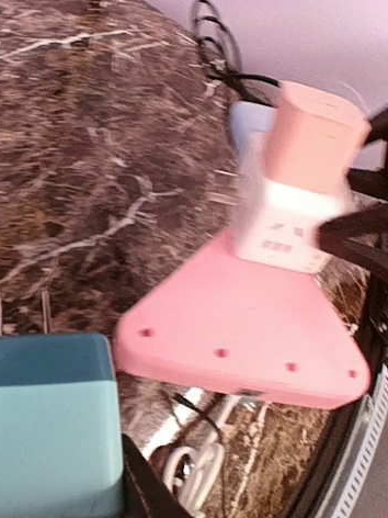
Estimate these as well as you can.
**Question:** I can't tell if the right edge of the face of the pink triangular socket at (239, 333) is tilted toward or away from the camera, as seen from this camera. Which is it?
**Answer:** Away from the camera

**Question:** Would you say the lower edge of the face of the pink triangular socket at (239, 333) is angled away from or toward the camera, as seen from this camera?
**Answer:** Toward the camera

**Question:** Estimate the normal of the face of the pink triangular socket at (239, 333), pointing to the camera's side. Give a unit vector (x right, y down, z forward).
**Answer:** (0.28, -0.54, -0.80)

